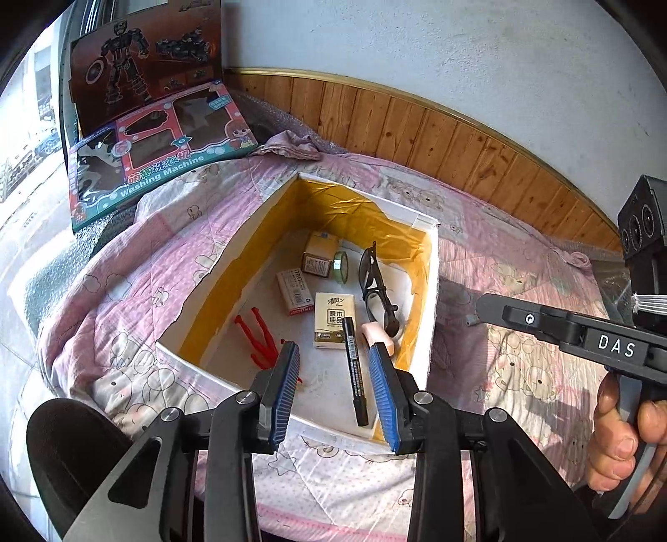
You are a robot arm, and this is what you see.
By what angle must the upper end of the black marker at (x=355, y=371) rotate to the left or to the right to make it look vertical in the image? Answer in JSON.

{"turn": "right", "degrees": 9}

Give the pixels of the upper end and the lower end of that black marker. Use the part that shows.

(x=346, y=317) and (x=363, y=426)

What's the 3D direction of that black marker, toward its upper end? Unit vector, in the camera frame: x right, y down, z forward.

[-0.14, -0.90, 0.41]

